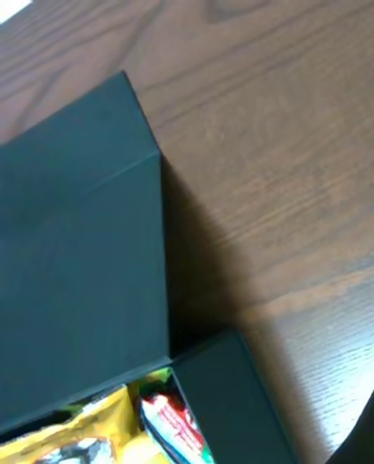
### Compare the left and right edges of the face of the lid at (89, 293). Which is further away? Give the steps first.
Normal (right, down, forward): (-0.73, -0.30, -0.62)
Result: left

